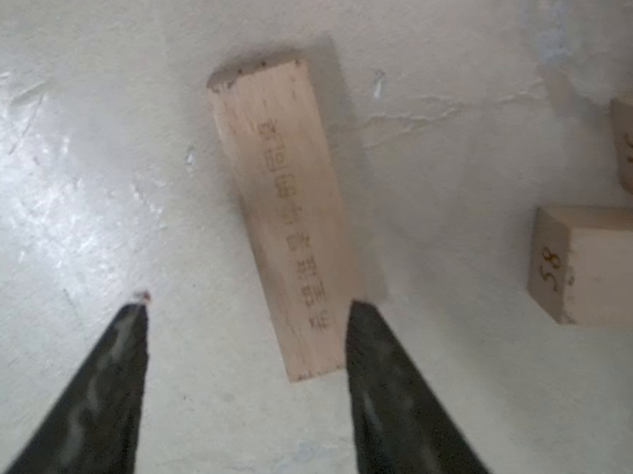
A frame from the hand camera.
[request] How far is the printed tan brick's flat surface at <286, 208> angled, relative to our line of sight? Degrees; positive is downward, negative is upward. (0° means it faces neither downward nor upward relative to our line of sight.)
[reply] 23
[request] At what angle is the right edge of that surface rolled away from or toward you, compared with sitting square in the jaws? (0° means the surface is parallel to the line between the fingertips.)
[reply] 1° away
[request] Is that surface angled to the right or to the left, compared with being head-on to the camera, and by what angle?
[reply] 6° right
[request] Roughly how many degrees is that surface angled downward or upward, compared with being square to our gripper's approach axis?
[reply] 19° up
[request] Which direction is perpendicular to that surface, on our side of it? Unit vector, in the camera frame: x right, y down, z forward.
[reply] x=0.15, y=0.43, z=-0.89
